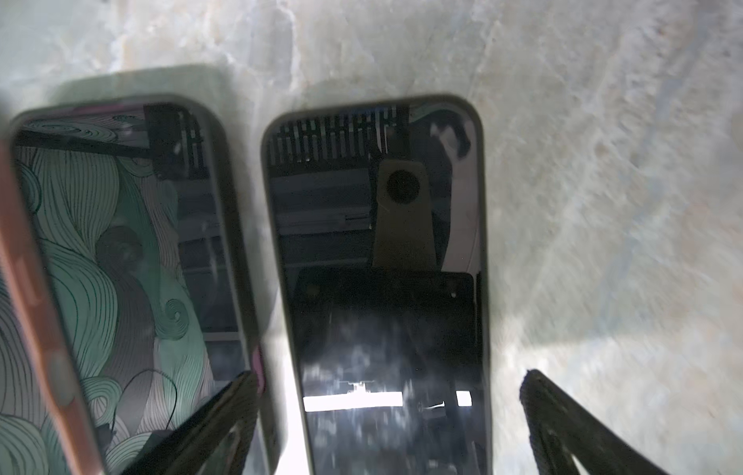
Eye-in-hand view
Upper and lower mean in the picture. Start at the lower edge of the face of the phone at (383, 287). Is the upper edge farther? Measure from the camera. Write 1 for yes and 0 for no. 0
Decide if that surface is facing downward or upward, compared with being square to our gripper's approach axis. Up
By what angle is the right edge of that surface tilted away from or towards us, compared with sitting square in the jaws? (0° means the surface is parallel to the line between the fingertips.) Towards by 1 degree
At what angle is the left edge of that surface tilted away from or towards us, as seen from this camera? Away by 1 degree
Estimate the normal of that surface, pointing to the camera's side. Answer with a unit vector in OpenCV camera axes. (-0.06, 0.16, -0.98)
